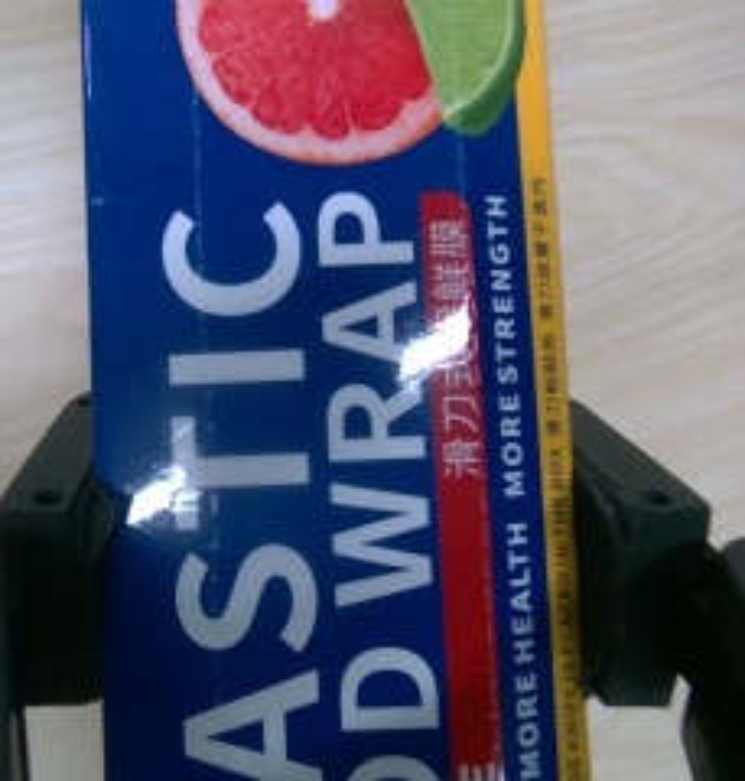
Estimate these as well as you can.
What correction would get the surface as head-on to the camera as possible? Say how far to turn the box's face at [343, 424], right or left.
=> Turn it 8 degrees left
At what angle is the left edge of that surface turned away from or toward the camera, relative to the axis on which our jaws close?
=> 0 degrees
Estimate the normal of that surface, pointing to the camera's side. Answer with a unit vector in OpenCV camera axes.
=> x=0.18, y=-0.09, z=-0.98
